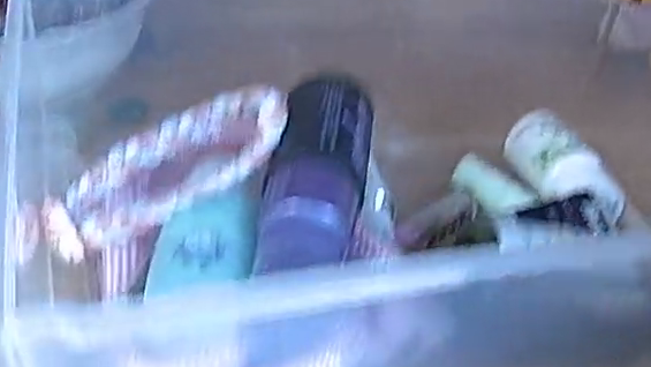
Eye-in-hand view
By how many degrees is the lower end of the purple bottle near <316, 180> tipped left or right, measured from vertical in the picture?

14° left

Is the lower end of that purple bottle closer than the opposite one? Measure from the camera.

Yep

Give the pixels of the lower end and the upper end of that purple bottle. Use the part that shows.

<290, 285> and <341, 76>

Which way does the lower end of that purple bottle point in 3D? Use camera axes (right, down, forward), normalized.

[-0.16, 0.68, -0.72]

